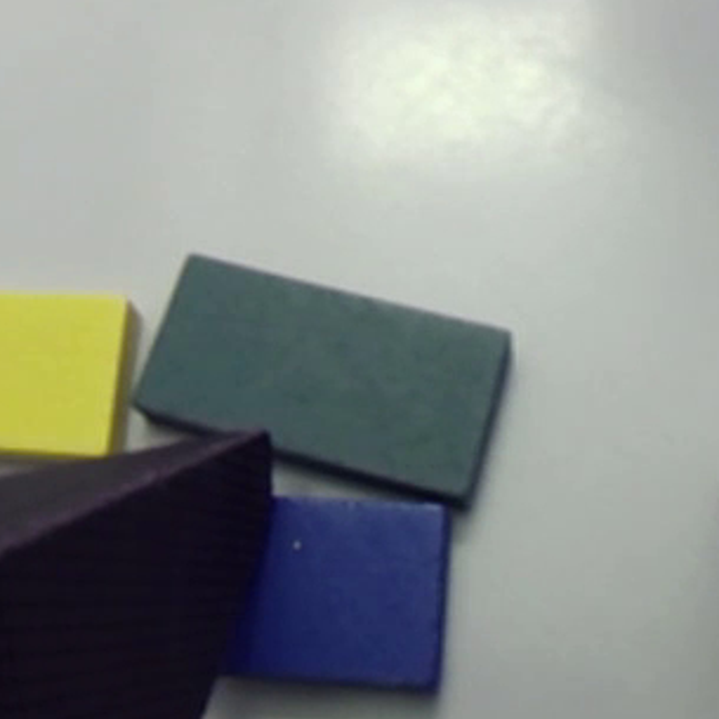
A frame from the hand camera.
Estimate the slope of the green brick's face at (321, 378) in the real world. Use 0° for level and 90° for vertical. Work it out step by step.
Normal (right, down, forward): x=-0.13, y=-0.35, z=-0.93
Up: x=-0.13, y=-0.34, z=-0.93
Result: 0°
